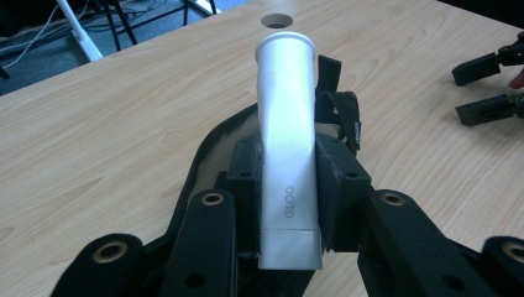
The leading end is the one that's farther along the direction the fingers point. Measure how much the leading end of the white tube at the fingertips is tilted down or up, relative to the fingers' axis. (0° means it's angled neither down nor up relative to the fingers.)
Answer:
up by 53°
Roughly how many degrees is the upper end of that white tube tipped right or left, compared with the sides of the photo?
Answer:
left by 1°
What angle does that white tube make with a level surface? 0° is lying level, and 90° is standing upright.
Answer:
18°
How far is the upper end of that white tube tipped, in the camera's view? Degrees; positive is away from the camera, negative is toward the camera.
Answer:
23
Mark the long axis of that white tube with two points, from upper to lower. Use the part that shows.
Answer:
(285, 31) and (288, 269)
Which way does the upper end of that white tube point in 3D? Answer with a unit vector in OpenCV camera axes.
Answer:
(0.02, -0.94, 0.34)
